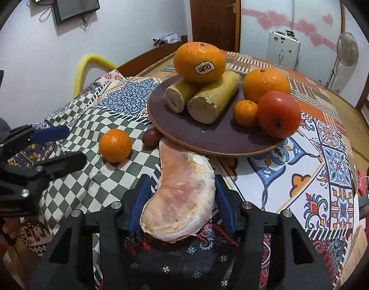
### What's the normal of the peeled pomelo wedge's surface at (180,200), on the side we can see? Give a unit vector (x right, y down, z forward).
[-0.05, -0.79, -0.61]

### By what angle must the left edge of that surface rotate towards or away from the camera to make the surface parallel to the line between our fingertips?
turn it towards the camera by 4 degrees

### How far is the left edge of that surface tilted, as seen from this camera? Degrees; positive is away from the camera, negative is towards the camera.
5

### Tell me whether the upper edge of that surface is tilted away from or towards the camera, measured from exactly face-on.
away

